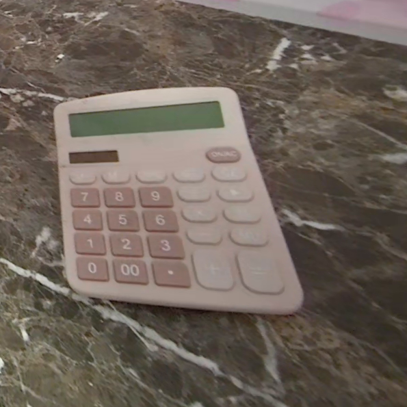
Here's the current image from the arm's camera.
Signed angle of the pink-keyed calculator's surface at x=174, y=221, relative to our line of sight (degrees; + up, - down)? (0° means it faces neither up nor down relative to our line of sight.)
27
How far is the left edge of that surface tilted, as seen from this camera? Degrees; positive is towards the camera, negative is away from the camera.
3
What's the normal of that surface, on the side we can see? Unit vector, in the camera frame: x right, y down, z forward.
x=0.07, y=-0.48, z=-0.87
